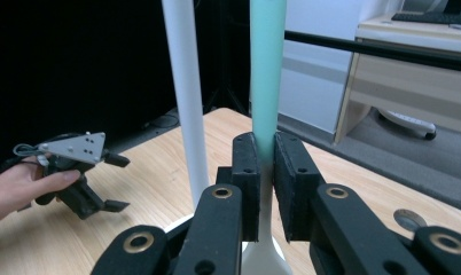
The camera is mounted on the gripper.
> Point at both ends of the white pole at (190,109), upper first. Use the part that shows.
(178,0) and (201,207)
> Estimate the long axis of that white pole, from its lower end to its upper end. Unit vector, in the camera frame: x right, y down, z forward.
(0.00, -0.81, -0.59)
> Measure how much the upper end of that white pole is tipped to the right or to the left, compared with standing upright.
1 degree right
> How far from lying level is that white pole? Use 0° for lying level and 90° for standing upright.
87 degrees
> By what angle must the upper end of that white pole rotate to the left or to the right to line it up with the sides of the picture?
turn it 6 degrees right
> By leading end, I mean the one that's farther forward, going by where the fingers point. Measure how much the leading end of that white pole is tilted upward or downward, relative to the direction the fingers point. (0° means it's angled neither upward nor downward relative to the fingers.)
71 degrees down
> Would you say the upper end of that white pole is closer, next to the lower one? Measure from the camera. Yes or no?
yes
